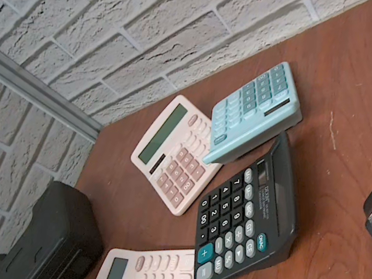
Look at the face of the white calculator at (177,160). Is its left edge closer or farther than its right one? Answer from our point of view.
farther

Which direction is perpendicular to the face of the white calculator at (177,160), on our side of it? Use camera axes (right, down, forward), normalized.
(-0.65, -0.49, -0.58)

